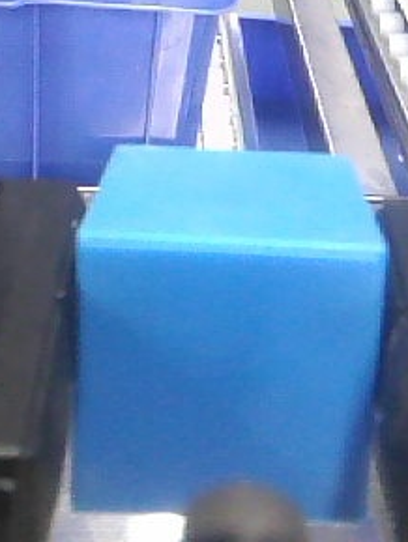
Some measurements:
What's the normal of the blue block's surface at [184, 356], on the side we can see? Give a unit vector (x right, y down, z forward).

x=-0.01, y=0.58, z=-0.82

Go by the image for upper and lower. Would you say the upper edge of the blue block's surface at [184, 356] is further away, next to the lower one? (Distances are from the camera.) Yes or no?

no

